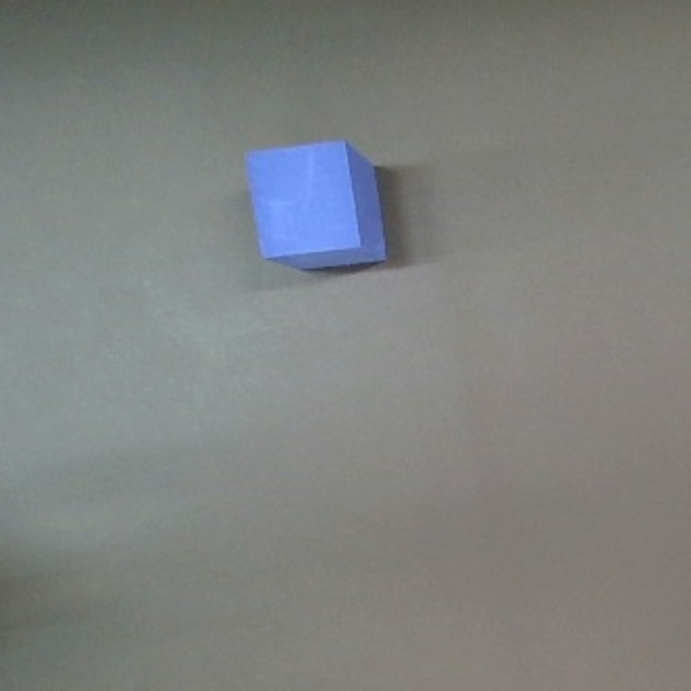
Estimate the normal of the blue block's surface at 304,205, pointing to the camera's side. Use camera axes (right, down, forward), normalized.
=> (-0.26, 0.10, -0.96)
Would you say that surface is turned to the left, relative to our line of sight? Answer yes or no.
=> Yes
